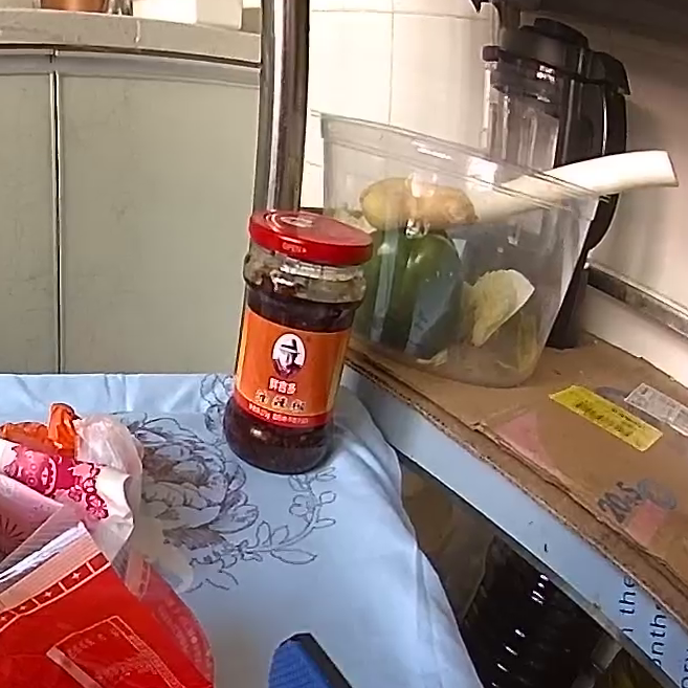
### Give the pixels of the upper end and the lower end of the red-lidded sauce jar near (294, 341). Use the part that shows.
(306, 210) and (274, 472)

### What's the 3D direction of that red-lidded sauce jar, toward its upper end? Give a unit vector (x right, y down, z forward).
x=0.17, y=-0.92, z=-0.36

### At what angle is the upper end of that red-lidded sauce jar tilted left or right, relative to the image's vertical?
right by 7°

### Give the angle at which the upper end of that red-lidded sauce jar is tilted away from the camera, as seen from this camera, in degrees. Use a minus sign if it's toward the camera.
-22

